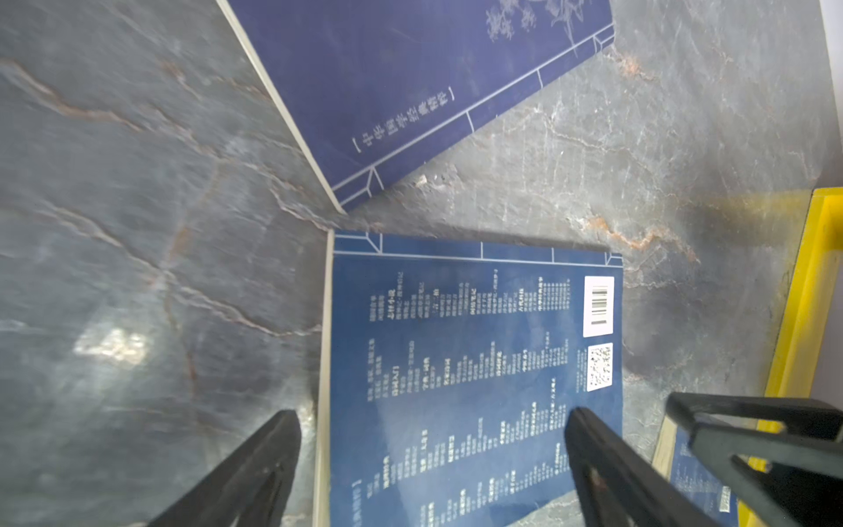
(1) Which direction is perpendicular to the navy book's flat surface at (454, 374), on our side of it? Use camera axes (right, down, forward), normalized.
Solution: [0.46, 0.03, -0.89]
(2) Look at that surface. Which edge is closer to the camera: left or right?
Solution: left
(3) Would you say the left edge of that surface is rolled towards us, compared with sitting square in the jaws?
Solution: yes
